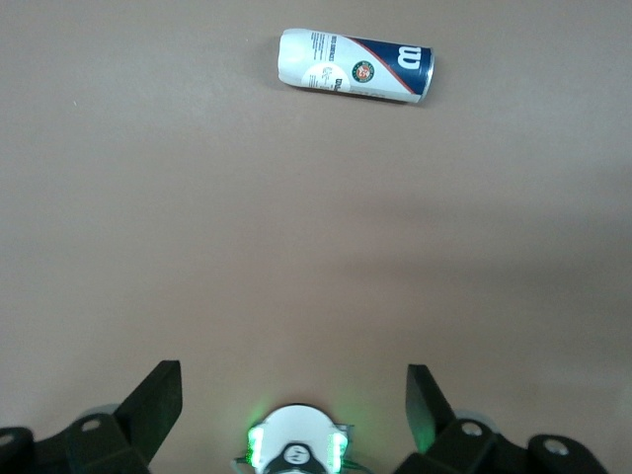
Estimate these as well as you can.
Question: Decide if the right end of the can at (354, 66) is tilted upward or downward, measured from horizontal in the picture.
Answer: Down.

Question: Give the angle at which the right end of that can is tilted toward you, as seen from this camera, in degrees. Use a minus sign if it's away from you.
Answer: -4

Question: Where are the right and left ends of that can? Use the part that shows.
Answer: (431, 77) and (278, 54)

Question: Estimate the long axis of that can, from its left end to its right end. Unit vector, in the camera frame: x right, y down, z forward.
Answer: (0.99, 0.13, 0.03)

